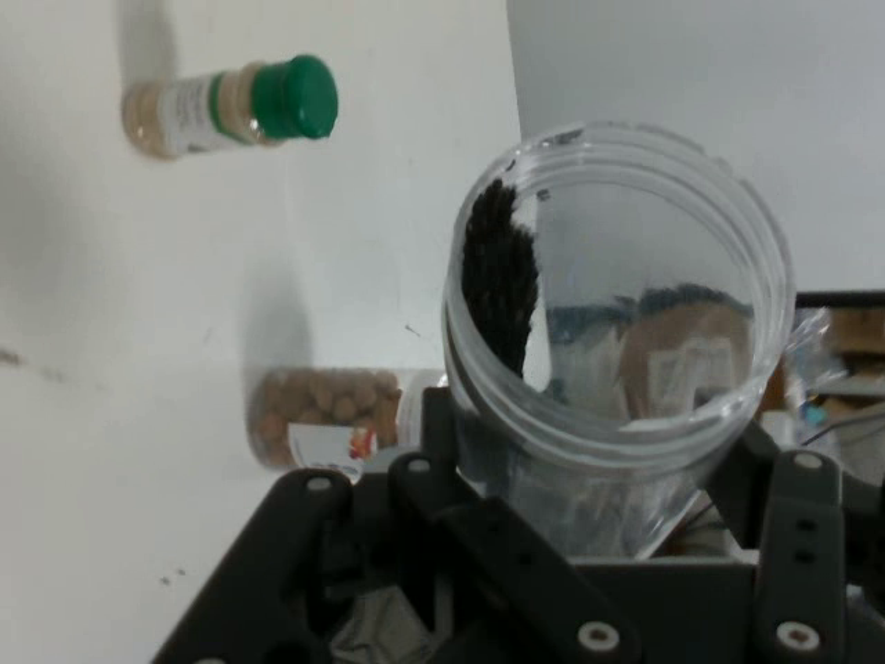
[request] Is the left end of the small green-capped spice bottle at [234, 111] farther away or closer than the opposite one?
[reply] Farther away
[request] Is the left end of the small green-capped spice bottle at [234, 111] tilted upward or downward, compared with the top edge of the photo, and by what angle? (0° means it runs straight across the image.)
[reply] Down by 9°
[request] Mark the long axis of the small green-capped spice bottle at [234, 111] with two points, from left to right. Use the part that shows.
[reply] [125, 129] and [337, 93]
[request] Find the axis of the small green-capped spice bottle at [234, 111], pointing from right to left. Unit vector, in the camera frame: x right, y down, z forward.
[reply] (-0.90, 0.02, 0.44)
